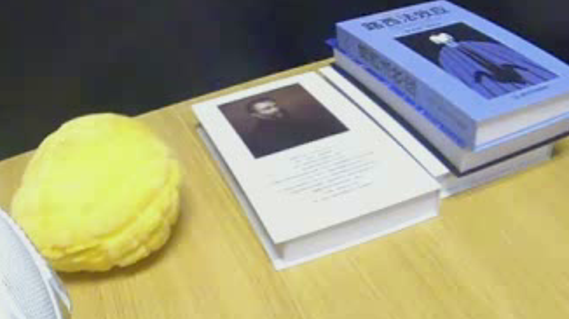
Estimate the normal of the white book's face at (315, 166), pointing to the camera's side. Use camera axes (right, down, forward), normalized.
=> x=-0.11, y=-0.80, z=-0.59
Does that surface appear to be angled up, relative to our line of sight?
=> yes
